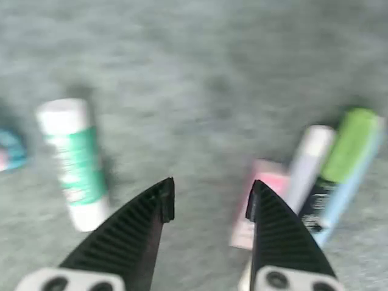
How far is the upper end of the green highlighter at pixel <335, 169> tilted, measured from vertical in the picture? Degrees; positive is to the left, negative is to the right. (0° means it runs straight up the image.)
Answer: -30
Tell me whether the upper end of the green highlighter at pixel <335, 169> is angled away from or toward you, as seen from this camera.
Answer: Toward
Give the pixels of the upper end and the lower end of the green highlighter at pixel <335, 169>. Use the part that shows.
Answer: <369, 109> and <302, 226>
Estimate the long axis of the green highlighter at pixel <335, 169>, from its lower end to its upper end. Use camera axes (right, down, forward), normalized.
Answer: [0.21, -0.84, -0.49]
